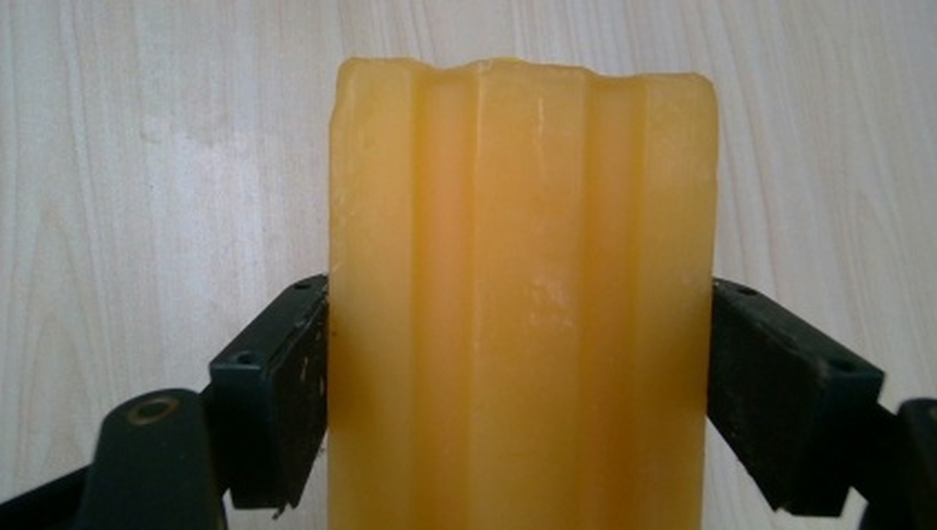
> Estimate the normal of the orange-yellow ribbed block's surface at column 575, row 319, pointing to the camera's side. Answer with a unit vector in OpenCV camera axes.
x=0.09, y=-0.01, z=-1.00
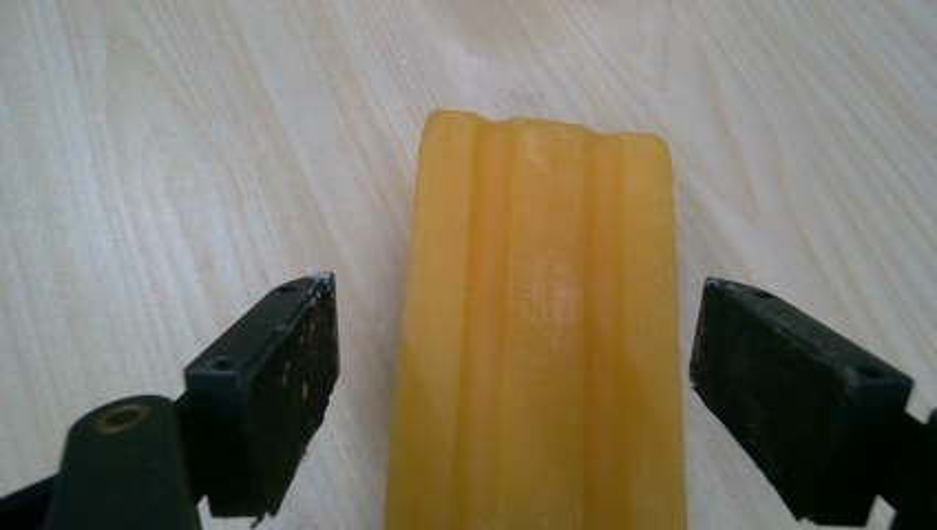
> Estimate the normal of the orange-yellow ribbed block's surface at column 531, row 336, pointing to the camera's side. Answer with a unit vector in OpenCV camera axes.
x=0.10, y=-0.22, z=-0.97
